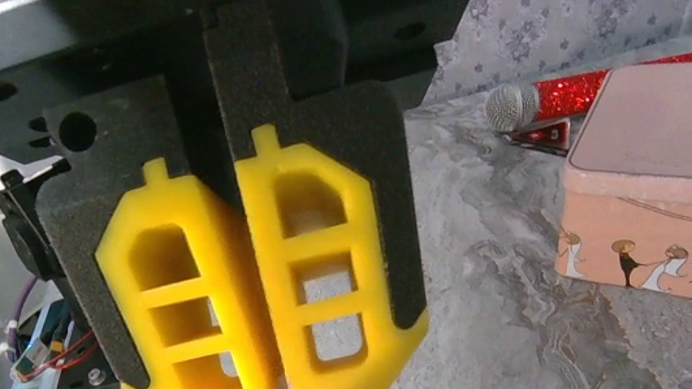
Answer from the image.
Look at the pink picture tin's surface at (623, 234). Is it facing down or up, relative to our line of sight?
Down

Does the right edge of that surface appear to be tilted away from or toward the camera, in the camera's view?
Toward

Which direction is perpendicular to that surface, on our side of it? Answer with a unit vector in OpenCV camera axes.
x=-0.46, y=0.52, z=-0.71

